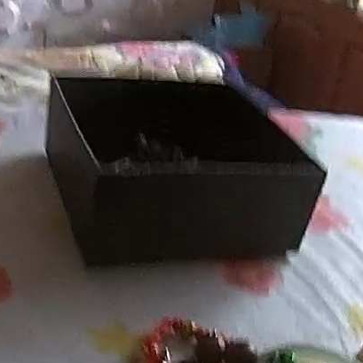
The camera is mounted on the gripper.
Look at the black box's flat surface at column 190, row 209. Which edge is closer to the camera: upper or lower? Upper
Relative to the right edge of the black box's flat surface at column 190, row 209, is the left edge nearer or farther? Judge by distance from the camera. Nearer
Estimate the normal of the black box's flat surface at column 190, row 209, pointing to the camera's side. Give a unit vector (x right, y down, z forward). x=0.35, y=0.53, z=-0.77
